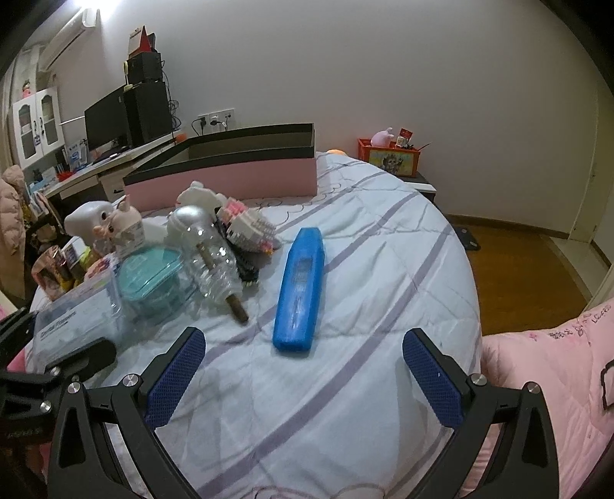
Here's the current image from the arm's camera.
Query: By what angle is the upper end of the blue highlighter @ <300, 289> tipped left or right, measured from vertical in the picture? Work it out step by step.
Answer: Ends: upper <311, 226>; lower <289, 352>
Result: Right by 10°.
